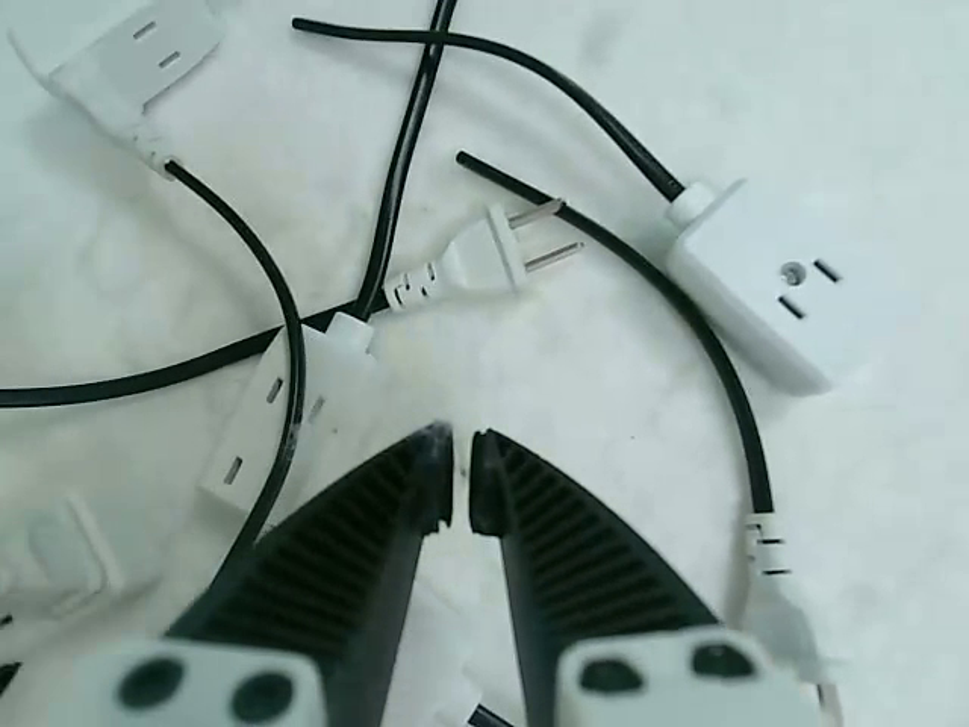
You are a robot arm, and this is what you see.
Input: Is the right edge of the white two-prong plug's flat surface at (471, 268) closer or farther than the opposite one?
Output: Closer
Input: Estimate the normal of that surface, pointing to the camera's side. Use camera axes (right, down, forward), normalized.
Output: [-0.31, 0.03, -0.95]
